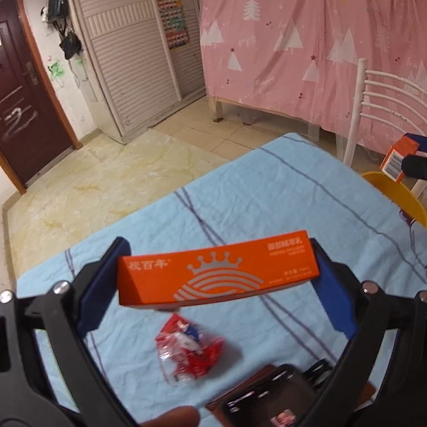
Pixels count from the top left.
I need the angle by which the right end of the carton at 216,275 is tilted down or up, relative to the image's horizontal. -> Up by 10°.
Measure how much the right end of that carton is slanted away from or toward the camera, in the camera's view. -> Away from the camera by 1°.
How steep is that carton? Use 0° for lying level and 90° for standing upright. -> 5°.
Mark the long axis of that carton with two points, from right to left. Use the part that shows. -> 314,251 and 117,285
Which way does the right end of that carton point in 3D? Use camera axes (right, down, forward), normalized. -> [0.98, -0.17, 0.05]
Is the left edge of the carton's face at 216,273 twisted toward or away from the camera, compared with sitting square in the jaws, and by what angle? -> Away from the camera by 2°.
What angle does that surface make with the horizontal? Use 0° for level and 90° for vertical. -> 15°.
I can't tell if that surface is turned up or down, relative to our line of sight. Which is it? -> Up.
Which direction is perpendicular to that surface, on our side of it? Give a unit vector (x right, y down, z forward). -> [-0.03, -0.44, -0.90]
